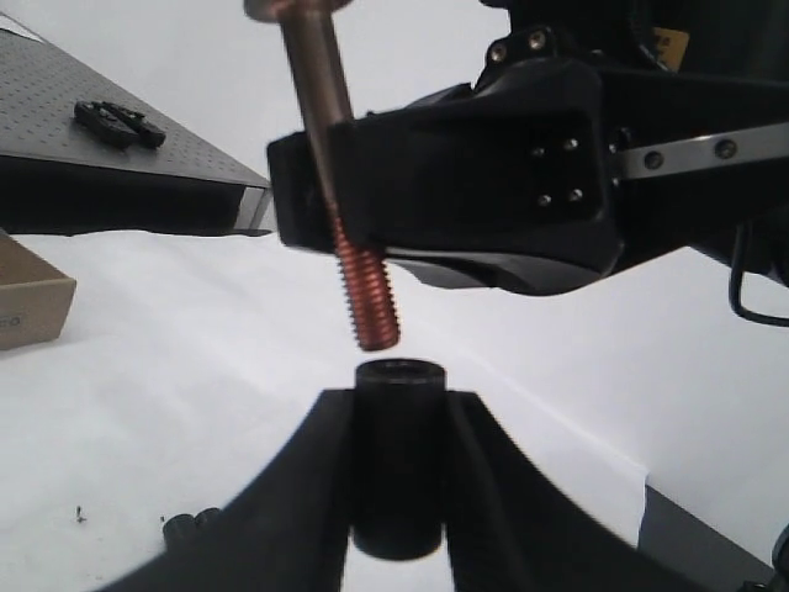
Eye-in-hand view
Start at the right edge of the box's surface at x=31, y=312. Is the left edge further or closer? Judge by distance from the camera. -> closer
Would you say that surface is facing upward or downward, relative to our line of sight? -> down
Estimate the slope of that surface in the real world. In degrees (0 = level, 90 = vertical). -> 87°
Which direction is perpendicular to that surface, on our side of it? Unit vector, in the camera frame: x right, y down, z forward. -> [0.84, 0.46, -0.29]
